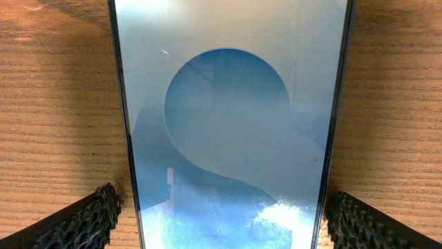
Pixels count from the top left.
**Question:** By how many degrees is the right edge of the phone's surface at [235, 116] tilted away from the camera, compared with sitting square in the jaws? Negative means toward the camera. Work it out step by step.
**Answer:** Normal (right, down, forward): [-0.04, 0.29, -0.96]
Line between the fingertips: [1.00, 0.01, -0.01]
Result: -2

